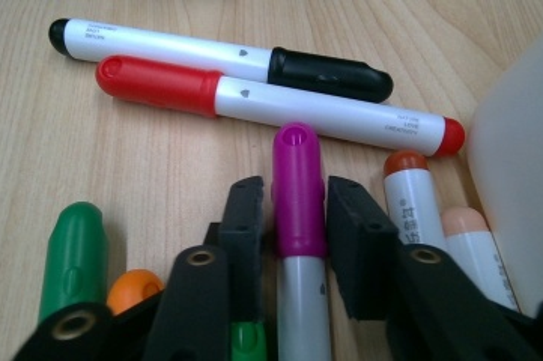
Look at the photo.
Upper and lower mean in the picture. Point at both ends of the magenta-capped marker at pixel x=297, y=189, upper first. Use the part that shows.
x=293, y=123 and x=300, y=257
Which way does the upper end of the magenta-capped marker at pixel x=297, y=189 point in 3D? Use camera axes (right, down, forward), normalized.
[-0.02, -0.93, 0.36]
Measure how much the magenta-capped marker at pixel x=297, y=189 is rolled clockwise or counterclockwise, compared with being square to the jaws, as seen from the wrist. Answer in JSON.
{"direction": "CCW", "degrees": 1}
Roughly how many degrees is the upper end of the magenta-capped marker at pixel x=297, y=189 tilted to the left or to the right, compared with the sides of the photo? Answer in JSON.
{"direction": "left", "degrees": 3}
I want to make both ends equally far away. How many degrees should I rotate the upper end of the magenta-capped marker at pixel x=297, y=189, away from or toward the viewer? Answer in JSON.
{"turn": "toward", "degrees": 20}
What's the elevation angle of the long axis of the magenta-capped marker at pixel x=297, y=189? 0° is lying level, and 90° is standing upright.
2 degrees
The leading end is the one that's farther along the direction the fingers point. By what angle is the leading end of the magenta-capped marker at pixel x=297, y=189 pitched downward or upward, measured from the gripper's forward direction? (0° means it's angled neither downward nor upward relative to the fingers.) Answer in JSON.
{"direction": "up", "degrees": 51}
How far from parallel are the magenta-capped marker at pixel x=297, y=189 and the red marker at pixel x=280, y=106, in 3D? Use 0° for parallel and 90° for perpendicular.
78 degrees
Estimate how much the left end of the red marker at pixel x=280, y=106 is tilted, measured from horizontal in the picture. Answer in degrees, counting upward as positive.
11
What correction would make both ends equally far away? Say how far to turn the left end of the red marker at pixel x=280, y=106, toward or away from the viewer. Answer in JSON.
{"turn": "toward", "degrees": 2}
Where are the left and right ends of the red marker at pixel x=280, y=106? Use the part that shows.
x=96, y=70 and x=463, y=142
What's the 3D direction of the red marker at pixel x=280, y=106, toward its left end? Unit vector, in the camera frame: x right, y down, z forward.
[-0.98, -0.20, 0.01]
